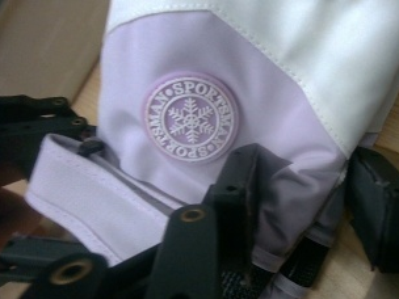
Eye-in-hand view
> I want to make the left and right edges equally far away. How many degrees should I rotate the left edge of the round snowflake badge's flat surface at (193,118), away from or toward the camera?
Turn it toward the camera by 12 degrees.
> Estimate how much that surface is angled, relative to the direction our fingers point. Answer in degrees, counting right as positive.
3
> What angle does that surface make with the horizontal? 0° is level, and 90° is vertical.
49 degrees.
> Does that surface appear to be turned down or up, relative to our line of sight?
Down.
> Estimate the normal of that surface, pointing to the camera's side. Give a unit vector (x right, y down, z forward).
x=-0.19, y=0.27, z=-0.94
